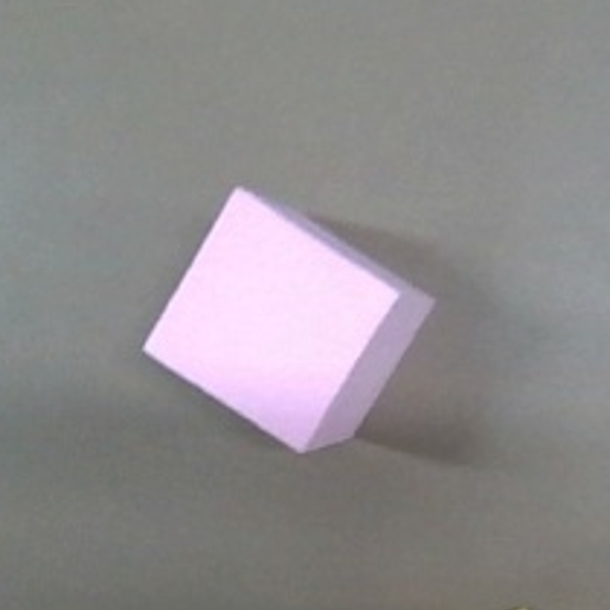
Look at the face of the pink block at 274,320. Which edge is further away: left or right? Left
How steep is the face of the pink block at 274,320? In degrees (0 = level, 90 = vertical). 1°
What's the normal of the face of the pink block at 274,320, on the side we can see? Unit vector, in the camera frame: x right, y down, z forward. [-0.28, -0.04, -0.96]
